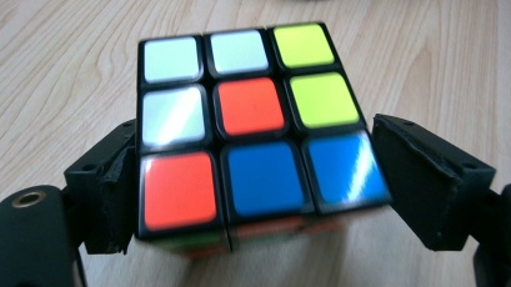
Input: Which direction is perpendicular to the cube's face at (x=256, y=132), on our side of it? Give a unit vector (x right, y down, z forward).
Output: (0.03, -0.44, -0.90)
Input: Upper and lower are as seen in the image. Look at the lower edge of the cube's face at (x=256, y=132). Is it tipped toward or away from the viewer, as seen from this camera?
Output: Toward the viewer.
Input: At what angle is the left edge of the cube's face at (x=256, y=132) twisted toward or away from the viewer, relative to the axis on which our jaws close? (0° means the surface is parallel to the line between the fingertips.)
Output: 0°.
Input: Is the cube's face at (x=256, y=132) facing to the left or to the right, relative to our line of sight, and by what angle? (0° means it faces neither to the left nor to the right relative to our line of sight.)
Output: To the right by 2°.
